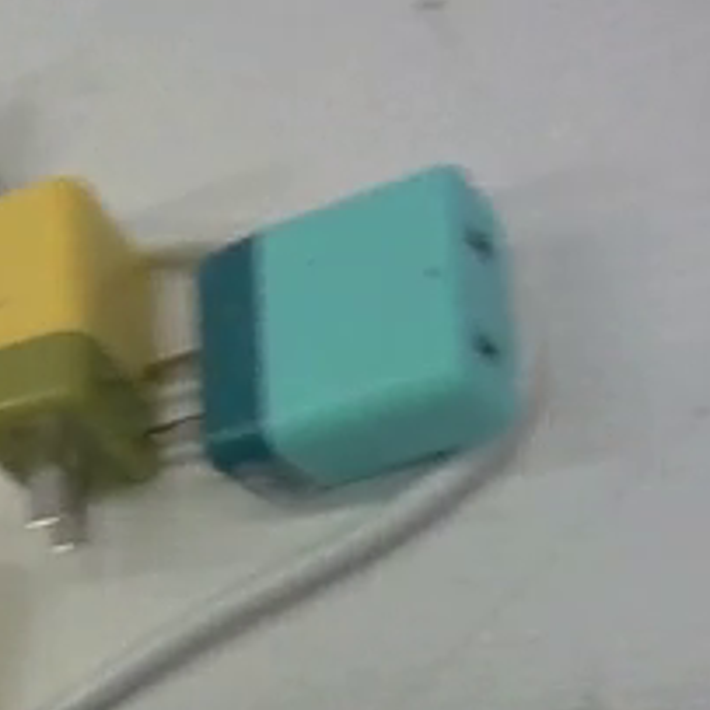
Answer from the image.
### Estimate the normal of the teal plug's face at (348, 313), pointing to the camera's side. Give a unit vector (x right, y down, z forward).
[-0.29, -0.37, -0.88]

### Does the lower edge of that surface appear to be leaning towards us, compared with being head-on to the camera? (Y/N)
Y

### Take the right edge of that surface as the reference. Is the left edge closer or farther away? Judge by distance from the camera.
farther away

